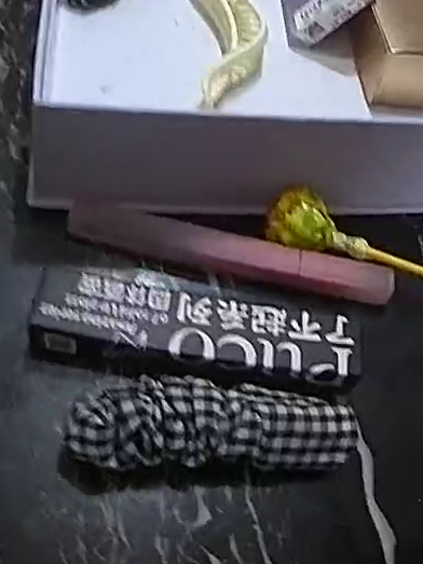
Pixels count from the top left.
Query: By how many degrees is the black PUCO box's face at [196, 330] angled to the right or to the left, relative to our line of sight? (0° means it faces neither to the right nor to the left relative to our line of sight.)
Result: 11 degrees to the right
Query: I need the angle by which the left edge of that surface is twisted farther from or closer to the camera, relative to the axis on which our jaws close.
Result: 8 degrees closer to the camera
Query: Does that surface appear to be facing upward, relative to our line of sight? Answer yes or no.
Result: yes
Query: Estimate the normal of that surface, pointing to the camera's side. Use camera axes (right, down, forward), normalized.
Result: [0.19, -0.49, -0.85]
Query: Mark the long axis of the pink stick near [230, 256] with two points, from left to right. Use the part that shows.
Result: [68, 215] and [394, 288]
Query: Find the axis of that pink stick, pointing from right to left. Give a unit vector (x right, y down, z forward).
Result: [-0.97, -0.23, -0.05]
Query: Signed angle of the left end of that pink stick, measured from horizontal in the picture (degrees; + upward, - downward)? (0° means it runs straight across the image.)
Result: 13
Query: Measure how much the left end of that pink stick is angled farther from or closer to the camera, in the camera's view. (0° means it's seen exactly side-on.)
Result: 4 degrees closer to the camera
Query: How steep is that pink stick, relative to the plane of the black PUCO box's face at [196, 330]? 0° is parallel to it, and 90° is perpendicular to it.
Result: 1 degree
